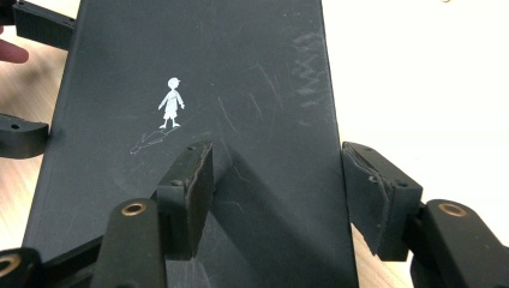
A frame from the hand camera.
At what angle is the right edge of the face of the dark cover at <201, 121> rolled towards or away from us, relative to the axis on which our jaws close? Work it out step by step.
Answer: Normal (right, down, forward): [-0.18, -0.29, -0.94]
Line between the fingertips: [1.00, 0.01, 0.01]
Result: 11 degrees towards
